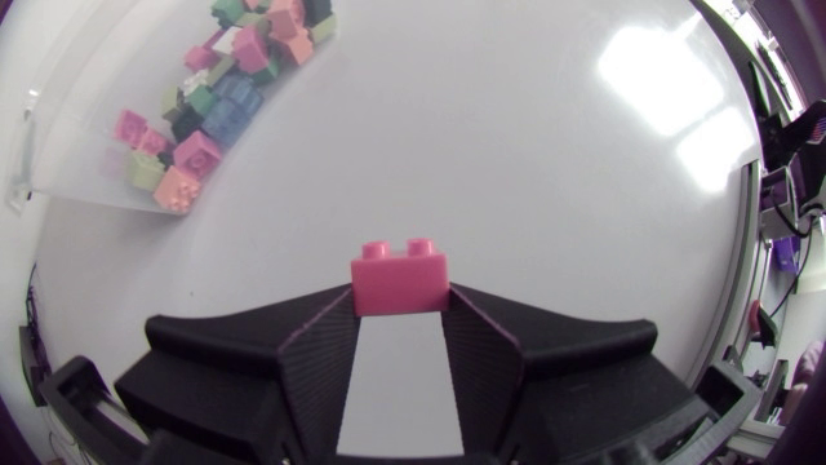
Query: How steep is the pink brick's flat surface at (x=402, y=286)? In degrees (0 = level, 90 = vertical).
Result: 10 deg.
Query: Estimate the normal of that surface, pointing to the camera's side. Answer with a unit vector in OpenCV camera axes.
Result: [0.04, 0.03, -1.00]
